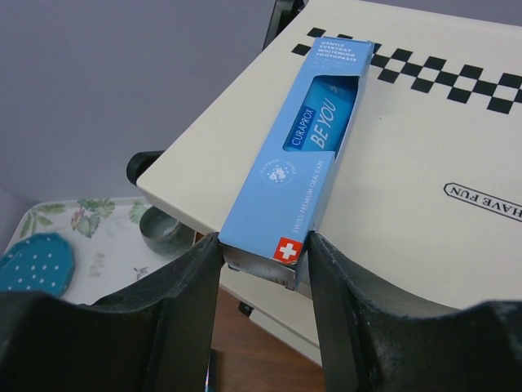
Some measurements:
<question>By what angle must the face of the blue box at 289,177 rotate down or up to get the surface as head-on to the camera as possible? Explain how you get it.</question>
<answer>Normal (right, down, forward): (-0.09, -0.56, -0.82)
Result: Turn it down by 38°.</answer>
